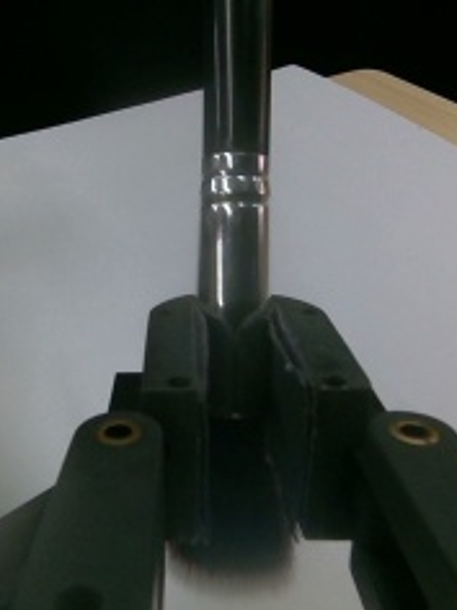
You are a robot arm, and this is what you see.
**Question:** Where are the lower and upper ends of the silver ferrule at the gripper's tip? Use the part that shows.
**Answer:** x=234, y=324 and x=232, y=153

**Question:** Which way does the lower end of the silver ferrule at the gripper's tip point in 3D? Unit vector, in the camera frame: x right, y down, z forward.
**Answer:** x=0.01, y=1.00, z=0.09

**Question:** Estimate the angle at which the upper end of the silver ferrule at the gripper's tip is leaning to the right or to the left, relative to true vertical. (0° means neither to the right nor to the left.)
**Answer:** 2° right

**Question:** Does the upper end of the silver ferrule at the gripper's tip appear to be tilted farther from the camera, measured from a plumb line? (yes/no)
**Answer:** yes

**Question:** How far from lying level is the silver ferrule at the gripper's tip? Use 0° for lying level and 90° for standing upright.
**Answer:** 54°

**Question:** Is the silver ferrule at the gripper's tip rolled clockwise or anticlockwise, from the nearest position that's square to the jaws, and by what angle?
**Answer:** 1° anticlockwise

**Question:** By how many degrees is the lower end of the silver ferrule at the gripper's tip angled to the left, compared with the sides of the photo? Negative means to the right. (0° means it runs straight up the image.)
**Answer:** -1

